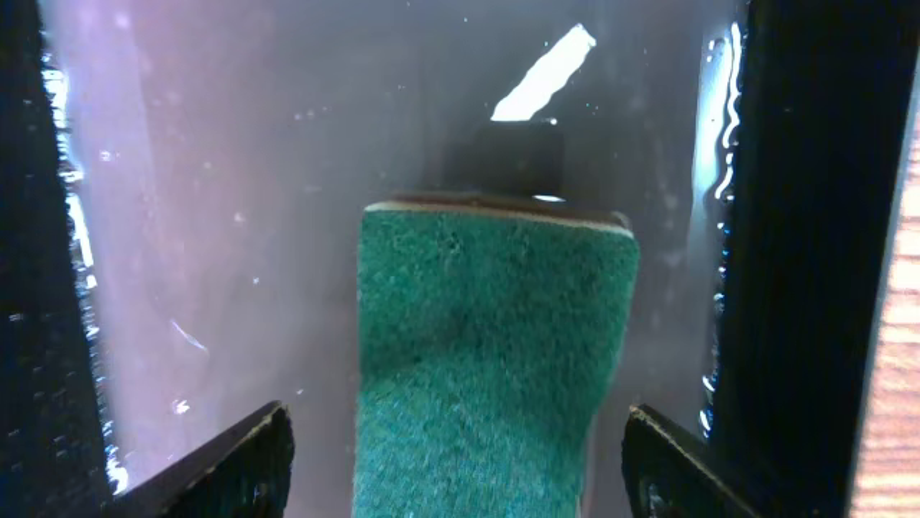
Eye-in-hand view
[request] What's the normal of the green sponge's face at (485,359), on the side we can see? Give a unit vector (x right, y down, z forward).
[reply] [-0.09, 0.18, -0.98]
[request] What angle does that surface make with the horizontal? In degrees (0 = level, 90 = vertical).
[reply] 2 deg
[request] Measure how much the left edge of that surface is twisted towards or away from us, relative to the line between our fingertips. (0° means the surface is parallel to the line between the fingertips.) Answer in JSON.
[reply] {"direction": "away", "degrees": 5}
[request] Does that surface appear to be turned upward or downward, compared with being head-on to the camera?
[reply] down
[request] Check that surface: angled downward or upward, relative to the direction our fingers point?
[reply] up
